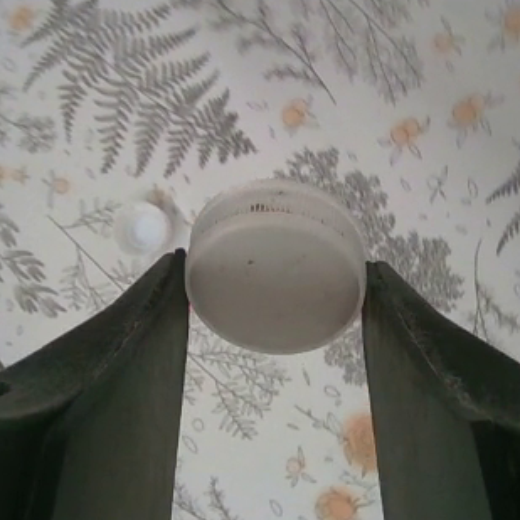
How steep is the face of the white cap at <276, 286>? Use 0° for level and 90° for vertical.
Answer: 37 degrees
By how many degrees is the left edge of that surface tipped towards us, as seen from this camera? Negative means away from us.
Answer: -3
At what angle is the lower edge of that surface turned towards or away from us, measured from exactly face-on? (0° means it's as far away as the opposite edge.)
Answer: 37 degrees away from us
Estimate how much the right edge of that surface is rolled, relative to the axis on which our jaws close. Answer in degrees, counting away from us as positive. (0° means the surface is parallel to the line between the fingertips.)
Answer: -2
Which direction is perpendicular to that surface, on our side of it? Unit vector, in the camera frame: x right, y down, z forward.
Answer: (-0.07, 0.57, -0.82)
